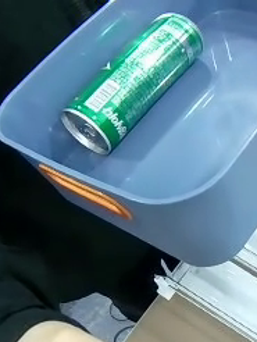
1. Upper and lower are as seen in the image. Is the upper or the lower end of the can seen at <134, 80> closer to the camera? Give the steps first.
Ends: upper <194, 23>; lower <78, 141>
Axis, lower to upper (right, down, forward): (0.61, -0.73, 0.31)
Result: lower
